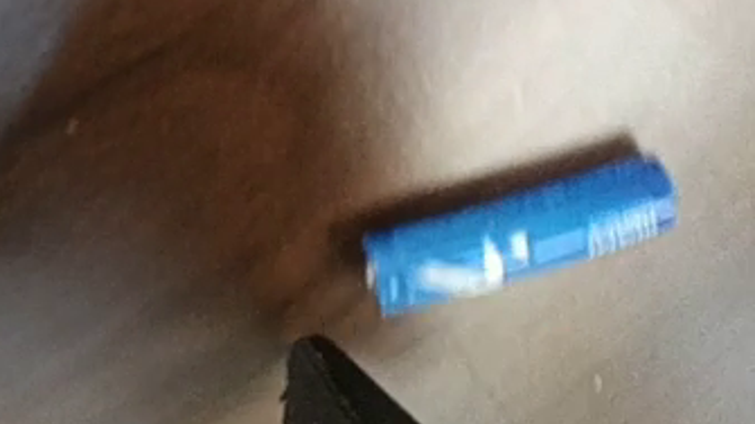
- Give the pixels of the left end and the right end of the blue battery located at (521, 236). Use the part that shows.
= (368, 278) and (673, 184)
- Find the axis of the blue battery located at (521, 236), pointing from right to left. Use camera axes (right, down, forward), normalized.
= [-0.97, 0.22, -0.09]
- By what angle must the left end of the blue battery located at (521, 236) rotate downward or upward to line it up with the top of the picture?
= turn it 17° up
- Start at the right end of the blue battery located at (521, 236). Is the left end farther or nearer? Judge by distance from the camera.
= nearer
